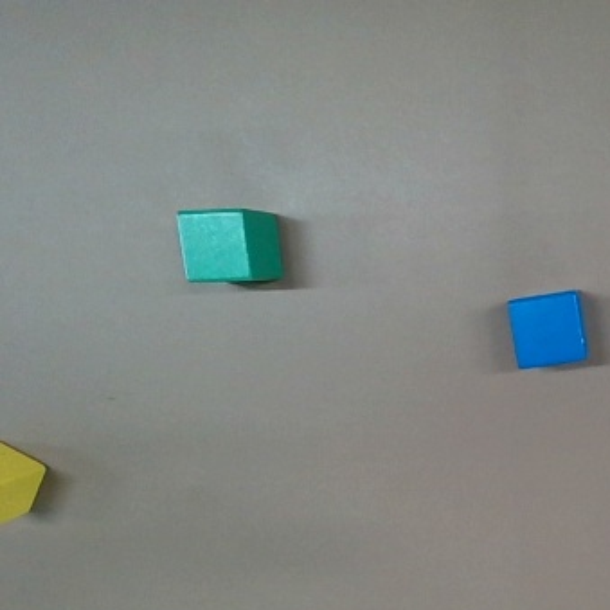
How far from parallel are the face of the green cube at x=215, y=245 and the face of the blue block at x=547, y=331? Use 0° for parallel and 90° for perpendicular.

4 degrees

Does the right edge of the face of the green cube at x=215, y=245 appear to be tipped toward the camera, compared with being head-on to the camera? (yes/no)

yes

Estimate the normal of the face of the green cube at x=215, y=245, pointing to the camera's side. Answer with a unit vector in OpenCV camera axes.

[-0.40, 0.05, -0.92]

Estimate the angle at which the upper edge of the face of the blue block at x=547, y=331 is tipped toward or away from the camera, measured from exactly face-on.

5 degrees toward

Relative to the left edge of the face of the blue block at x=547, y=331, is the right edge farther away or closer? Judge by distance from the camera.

closer

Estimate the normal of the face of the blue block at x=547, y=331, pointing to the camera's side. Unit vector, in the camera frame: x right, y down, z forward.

[-0.46, 0.06, -0.89]

